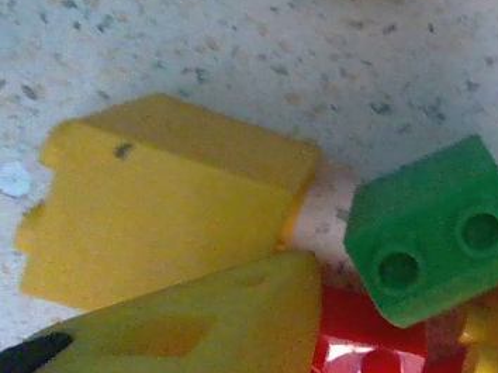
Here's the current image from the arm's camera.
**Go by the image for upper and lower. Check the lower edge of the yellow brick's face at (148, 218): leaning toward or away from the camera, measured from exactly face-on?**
Away from the camera.

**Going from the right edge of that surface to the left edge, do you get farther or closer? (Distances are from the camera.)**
Farther.

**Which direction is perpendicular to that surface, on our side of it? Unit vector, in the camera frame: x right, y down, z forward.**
[-0.24, 0.31, -0.92]

